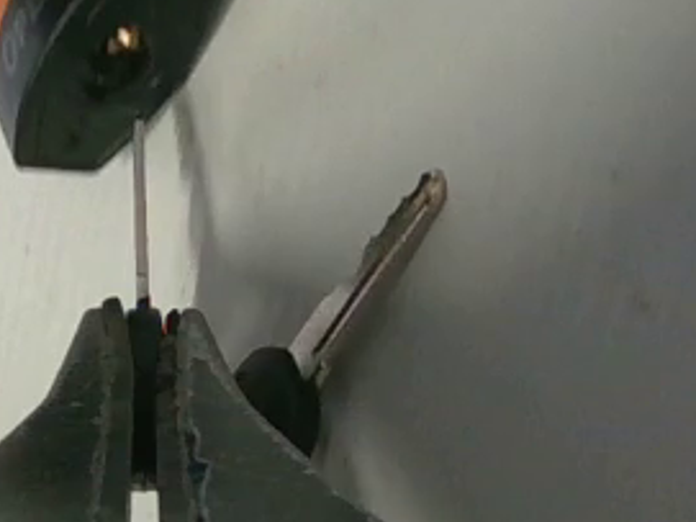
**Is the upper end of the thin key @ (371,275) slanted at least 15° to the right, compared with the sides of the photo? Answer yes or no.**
yes

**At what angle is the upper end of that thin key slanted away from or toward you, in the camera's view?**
toward me by 25°

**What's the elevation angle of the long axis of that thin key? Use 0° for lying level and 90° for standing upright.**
6°

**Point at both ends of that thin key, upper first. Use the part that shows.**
(446,175) and (297,374)

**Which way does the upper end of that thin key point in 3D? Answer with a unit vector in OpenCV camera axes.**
x=0.53, y=-0.74, z=-0.41

